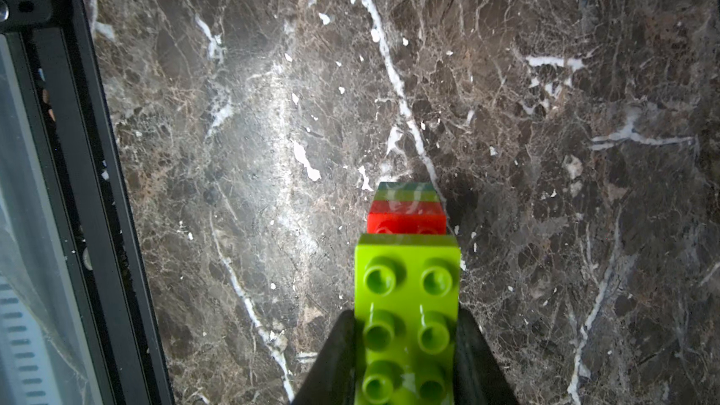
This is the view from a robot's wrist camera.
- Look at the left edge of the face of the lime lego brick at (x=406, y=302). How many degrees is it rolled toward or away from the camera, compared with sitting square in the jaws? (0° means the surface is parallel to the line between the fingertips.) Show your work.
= Normal (right, down, forward): [-0.15, 0.18, -0.97]
Line between the fingertips: [0.99, 0.02, -0.15]
Result: 0 deg
